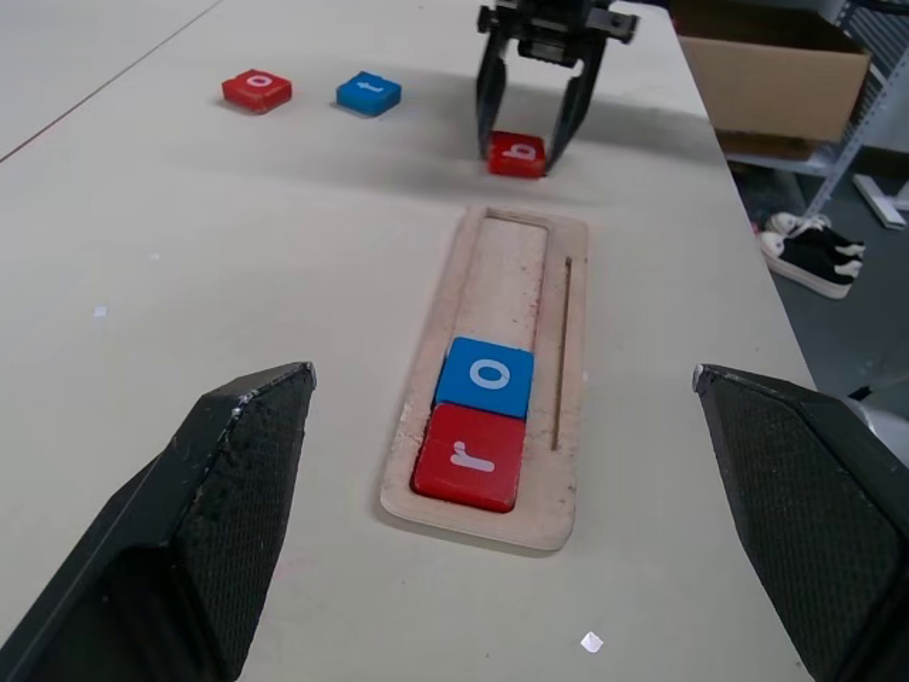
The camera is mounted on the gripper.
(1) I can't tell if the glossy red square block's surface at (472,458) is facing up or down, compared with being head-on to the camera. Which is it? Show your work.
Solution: Normal (right, down, forward): (0.11, -0.65, -0.75)
Result: Up
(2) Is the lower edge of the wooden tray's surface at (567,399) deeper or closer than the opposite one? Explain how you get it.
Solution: Normal (right, down, forward): (0.11, -0.68, -0.72)
Result: Closer
